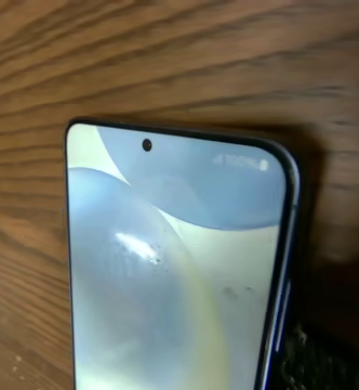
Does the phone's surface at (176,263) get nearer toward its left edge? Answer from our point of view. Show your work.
Normal (right, down, forward): x=-0.51, y=0.23, z=-0.83
Result: no
